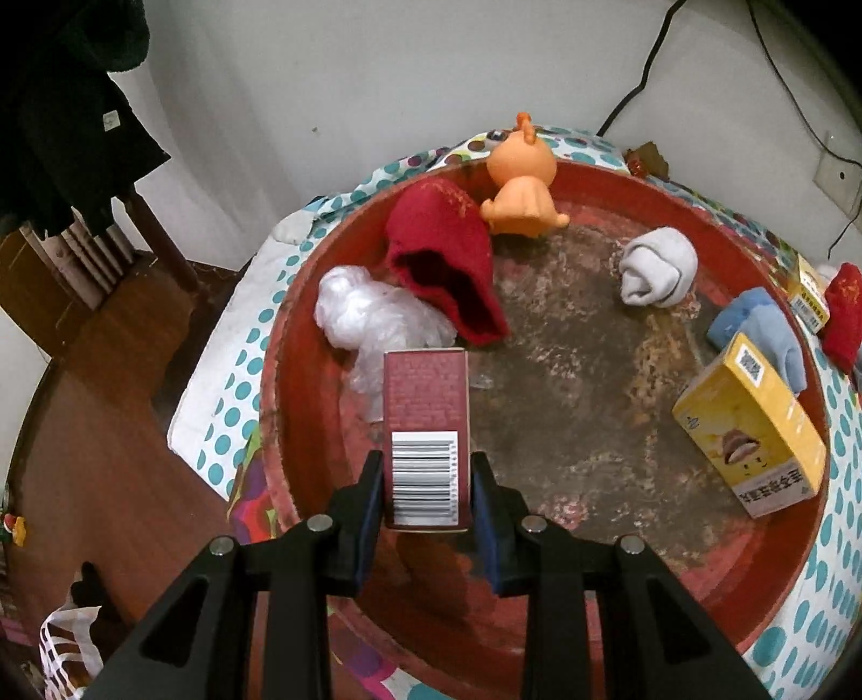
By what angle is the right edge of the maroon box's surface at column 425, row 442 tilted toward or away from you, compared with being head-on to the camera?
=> 3° toward
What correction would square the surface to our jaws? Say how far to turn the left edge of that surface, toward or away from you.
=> turn it 4° toward me
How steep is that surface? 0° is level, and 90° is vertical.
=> 20°
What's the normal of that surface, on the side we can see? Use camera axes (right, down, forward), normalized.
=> [-0.04, -0.26, -0.97]
